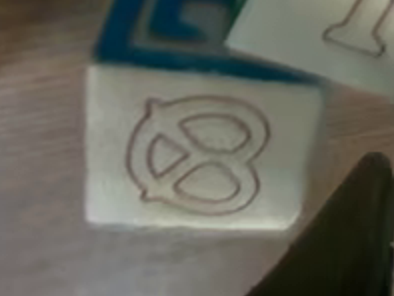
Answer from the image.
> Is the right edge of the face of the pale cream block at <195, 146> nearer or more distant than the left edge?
nearer
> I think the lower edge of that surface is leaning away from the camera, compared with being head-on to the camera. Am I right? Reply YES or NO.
YES
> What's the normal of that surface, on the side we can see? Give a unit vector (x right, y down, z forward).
(-0.17, 0.65, -0.74)
